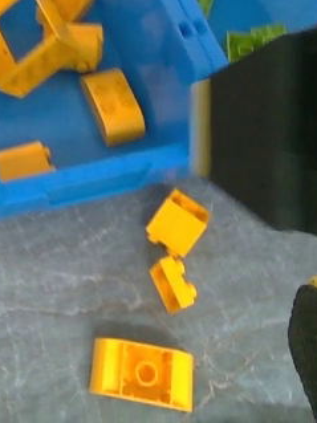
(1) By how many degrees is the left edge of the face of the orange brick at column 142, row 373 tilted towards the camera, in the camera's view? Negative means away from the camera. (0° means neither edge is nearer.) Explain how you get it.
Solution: Normal (right, down, forward): (0.22, -0.27, -0.94)
Result: 11
